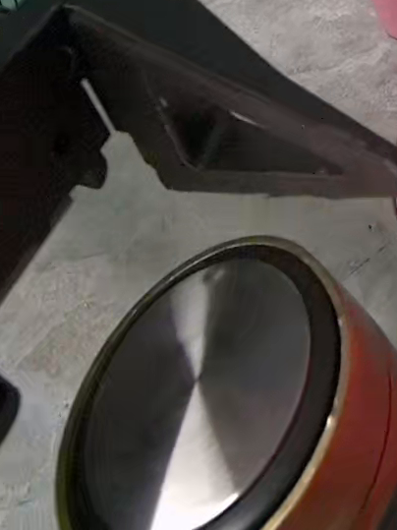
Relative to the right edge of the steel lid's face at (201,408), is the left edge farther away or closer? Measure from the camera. farther away
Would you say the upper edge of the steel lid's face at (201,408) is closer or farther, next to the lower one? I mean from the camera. farther
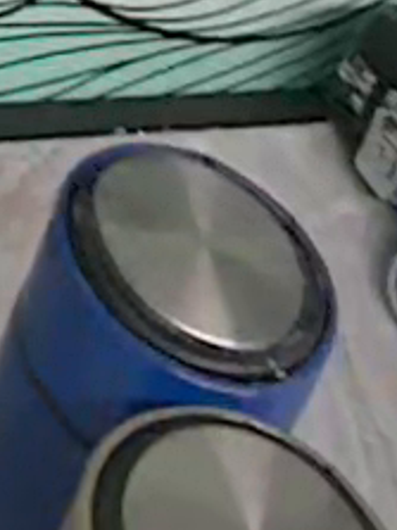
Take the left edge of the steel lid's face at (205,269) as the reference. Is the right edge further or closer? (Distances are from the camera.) further
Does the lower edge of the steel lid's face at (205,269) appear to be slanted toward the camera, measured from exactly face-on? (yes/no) yes
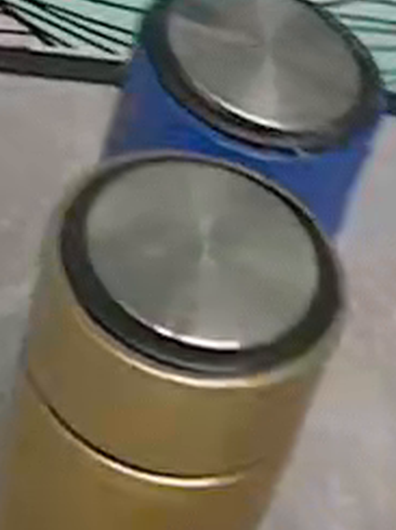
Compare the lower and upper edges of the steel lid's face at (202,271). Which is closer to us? lower
